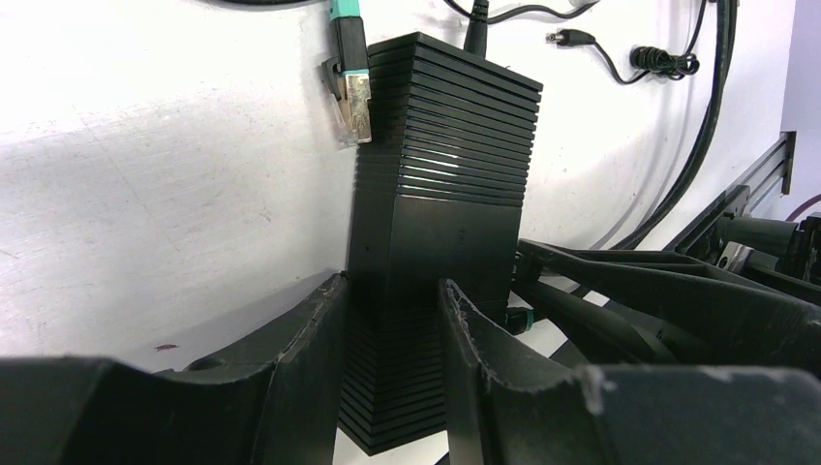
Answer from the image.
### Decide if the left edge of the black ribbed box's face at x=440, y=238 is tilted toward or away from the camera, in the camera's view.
toward

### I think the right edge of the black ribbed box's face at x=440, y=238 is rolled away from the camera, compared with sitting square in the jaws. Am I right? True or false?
true

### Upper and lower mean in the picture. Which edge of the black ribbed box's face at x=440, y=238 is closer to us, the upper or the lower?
upper

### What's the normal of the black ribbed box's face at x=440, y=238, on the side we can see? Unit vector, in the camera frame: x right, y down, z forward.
x=0.56, y=0.16, z=-0.81

